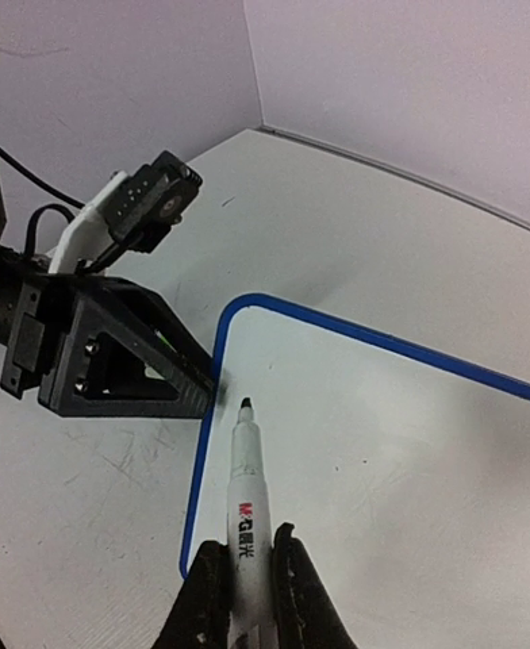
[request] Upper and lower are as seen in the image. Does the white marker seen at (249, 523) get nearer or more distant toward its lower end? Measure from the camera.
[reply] nearer
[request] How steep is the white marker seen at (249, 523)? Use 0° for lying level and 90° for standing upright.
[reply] 21°
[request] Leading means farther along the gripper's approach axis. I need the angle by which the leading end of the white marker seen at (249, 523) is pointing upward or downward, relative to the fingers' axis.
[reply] 0°
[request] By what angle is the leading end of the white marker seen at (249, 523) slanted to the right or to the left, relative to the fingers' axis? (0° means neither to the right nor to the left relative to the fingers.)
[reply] 1° left
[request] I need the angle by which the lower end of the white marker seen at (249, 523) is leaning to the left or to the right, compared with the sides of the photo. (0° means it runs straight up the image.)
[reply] 2° right
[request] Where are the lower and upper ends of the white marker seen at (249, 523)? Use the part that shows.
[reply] (254, 647) and (244, 399)
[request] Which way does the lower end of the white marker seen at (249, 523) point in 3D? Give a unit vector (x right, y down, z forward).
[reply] [0.06, 0.45, -0.89]
